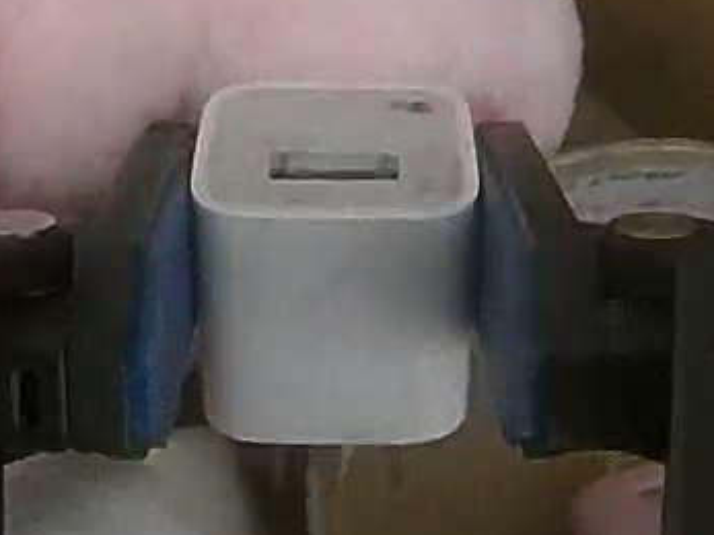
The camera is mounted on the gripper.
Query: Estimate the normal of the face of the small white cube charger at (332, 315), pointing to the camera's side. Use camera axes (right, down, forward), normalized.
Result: x=0.03, y=0.42, z=-0.91
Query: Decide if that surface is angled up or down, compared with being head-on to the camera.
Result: Down
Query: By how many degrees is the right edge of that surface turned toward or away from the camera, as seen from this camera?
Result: Away by 1 deg
